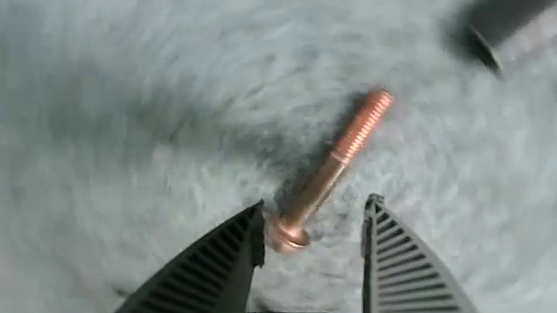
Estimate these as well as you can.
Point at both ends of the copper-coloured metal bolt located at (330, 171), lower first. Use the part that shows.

(276, 250) and (386, 91)

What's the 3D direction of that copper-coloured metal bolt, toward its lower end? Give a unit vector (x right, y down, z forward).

[-0.50, 0.80, 0.33]

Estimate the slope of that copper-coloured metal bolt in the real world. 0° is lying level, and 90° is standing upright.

0°

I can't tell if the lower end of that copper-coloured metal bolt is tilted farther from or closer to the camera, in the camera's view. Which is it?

Farther

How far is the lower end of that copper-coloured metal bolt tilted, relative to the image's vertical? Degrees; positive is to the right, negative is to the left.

-35

